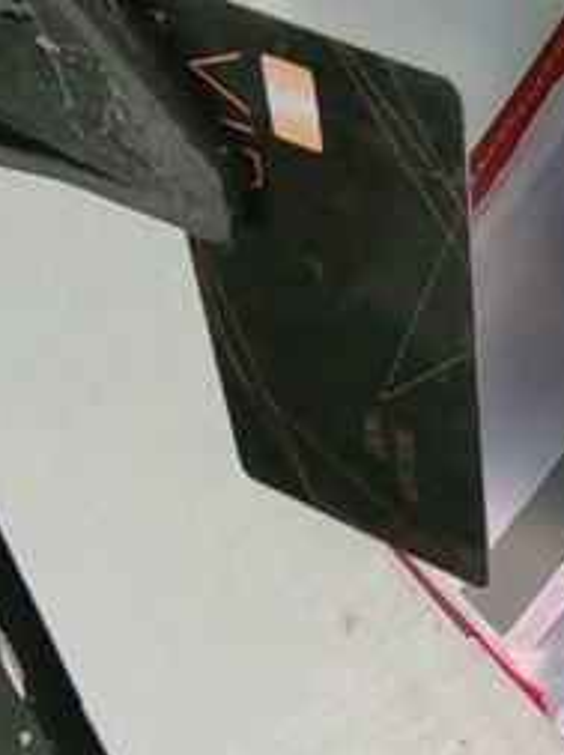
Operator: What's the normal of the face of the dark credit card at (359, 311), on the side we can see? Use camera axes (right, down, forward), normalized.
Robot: [-0.65, 0.46, -0.60]
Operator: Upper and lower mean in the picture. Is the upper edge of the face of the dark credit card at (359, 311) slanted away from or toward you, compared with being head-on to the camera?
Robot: toward
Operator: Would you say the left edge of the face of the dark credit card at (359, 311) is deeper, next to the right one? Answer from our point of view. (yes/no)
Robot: yes
